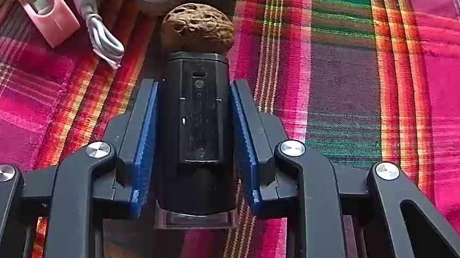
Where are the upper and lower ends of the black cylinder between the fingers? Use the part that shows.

(197, 52) and (193, 215)

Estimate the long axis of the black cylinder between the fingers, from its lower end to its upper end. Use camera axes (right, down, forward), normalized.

(-0.02, -0.97, 0.23)

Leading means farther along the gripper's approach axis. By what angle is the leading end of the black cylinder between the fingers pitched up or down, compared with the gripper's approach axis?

40° up

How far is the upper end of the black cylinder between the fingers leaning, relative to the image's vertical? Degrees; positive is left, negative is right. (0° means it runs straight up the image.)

-1

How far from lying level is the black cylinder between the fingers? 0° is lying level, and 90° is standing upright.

3°

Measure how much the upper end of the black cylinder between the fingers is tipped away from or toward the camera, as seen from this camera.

14° away from the camera

